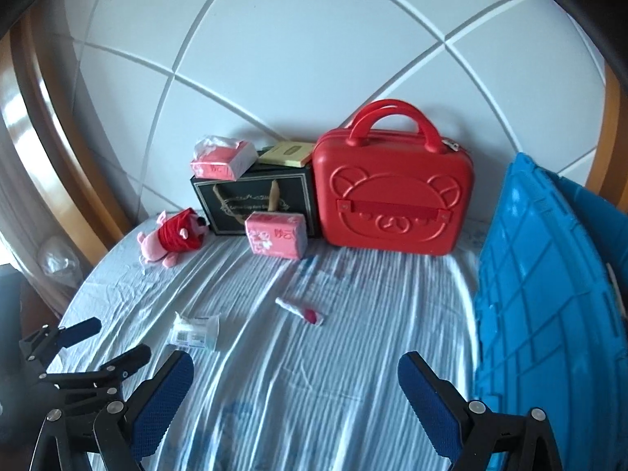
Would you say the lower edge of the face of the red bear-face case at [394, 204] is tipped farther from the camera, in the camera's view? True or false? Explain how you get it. Normal (right, down, forward): (-0.21, 0.64, -0.74)
Result: True
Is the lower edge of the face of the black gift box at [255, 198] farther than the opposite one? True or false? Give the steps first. Normal (right, down, forward): (-0.17, 0.68, -0.71)
Result: True
